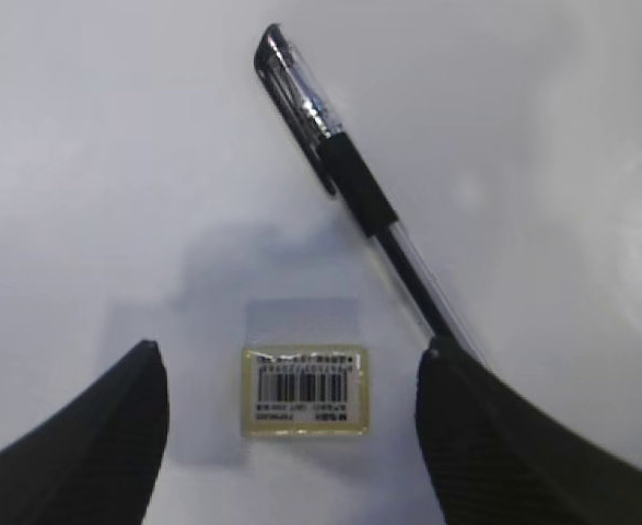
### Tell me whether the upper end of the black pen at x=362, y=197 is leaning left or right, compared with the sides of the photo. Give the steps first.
Ends: upper x=256, y=35; lower x=468, y=357
Result: Left

